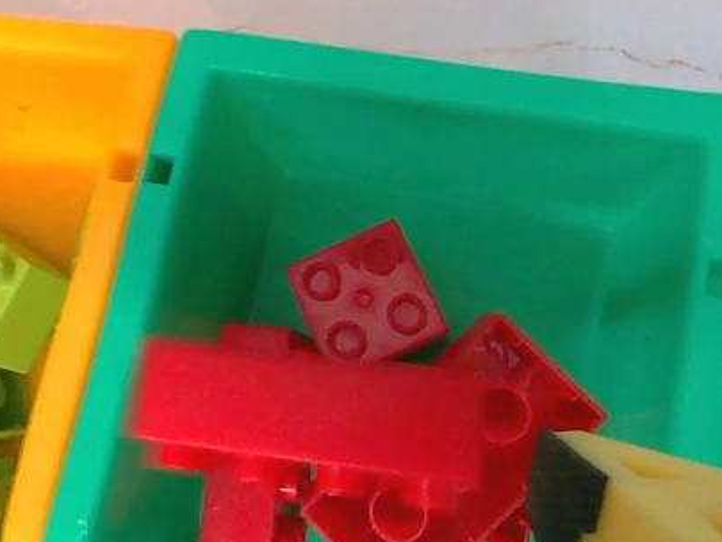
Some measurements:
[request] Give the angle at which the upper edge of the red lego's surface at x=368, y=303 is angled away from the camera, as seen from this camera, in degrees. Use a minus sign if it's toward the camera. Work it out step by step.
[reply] Normal (right, down, forward): x=-0.10, y=-0.18, z=-0.98
Result: 8
